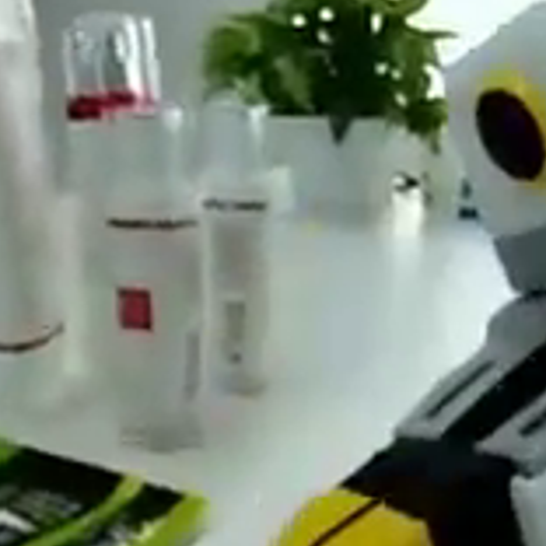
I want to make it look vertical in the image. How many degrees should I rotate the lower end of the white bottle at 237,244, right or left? turn it 2 degrees left
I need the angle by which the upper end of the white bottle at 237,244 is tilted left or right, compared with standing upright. 2 degrees left
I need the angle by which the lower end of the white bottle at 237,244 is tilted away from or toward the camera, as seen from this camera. 8 degrees away from the camera
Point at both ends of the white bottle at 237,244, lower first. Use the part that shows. 238,390 and 227,99
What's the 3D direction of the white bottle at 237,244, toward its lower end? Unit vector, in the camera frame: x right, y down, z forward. x=0.00, y=0.99, z=0.16
